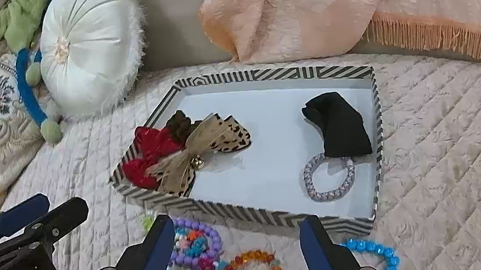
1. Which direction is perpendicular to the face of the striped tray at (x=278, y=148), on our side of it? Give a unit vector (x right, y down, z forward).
(-0.32, -0.68, -0.66)
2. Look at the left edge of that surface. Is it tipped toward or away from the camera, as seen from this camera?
away
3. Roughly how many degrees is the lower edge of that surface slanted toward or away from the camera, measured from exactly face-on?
42 degrees toward
